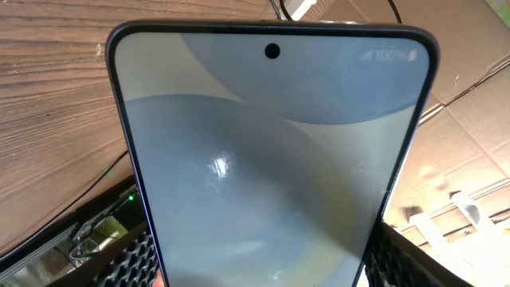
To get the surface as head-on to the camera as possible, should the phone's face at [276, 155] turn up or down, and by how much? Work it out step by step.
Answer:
Normal (right, down, forward): (-0.02, 0.46, -0.89)
Result: turn it up by 30°
